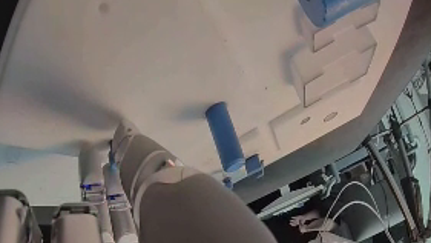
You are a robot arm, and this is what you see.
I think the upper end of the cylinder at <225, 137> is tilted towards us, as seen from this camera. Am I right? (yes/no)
No
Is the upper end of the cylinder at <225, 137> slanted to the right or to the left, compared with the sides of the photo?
Left
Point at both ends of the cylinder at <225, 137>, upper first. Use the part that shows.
<213, 105> and <236, 170>
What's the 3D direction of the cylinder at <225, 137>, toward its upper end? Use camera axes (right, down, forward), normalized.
x=-0.35, y=-0.80, z=0.49
